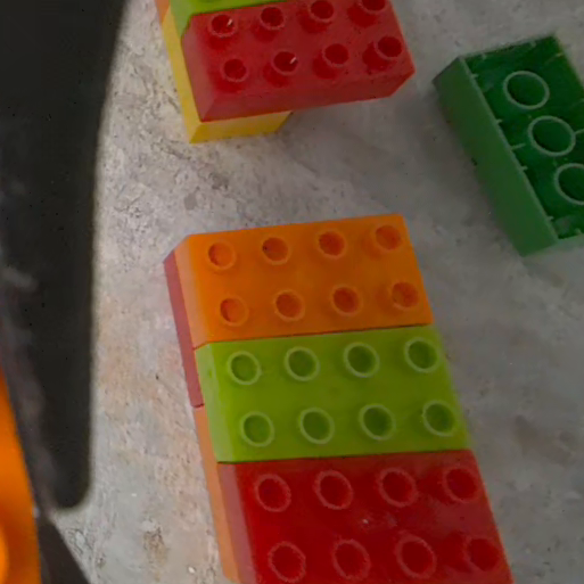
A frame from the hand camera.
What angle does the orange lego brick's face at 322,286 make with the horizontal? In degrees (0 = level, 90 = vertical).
4 degrees.
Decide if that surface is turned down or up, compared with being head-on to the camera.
Up.
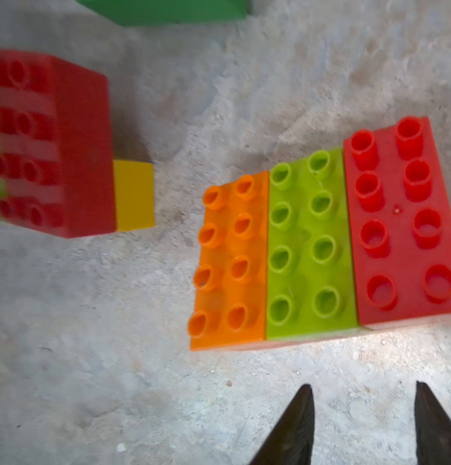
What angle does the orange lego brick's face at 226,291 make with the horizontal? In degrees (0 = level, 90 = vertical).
28 degrees.
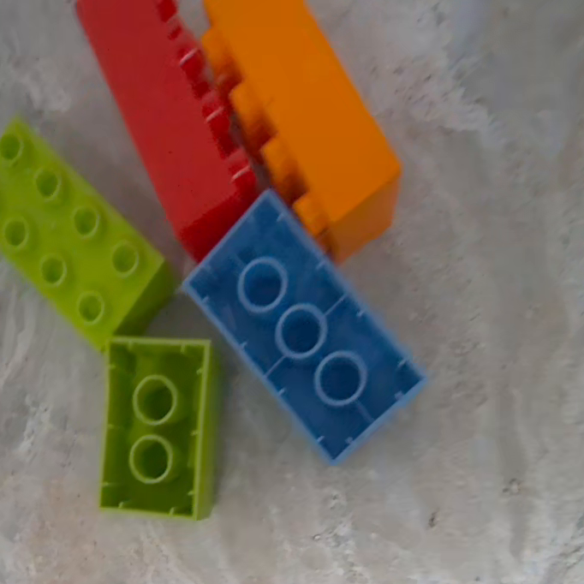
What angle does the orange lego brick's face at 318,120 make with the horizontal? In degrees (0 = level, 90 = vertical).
1 degree.
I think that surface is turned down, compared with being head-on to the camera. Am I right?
No.
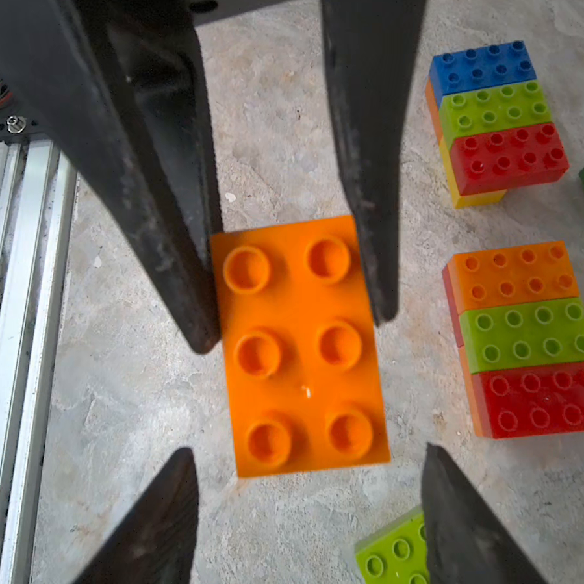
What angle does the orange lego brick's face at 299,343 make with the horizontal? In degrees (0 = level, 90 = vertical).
20 degrees.
